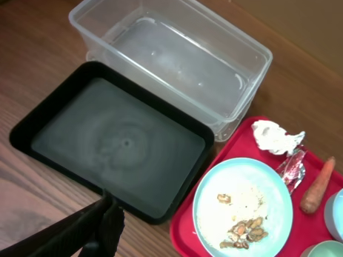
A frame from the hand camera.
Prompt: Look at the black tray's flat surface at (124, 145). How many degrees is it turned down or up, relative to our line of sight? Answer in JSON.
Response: {"direction": "up", "degrees": 16}

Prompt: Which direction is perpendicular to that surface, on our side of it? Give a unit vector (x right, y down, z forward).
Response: [0.02, -0.34, -0.94]

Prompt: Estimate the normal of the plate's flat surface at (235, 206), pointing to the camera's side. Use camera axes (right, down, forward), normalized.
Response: [0.03, -0.33, -0.94]

